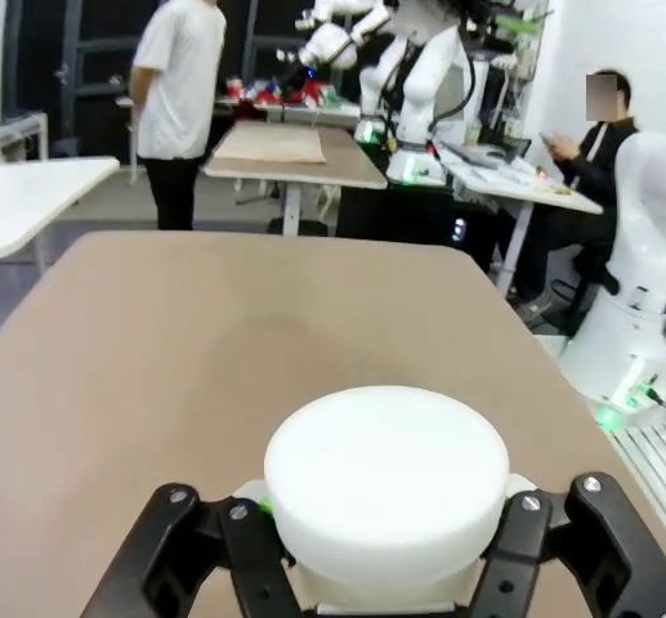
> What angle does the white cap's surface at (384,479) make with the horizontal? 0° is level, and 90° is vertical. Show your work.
Normal (right, down, forward): (-0.07, -0.86, -0.50)
Up: (0.09, -0.87, -0.49)
Result: 9°
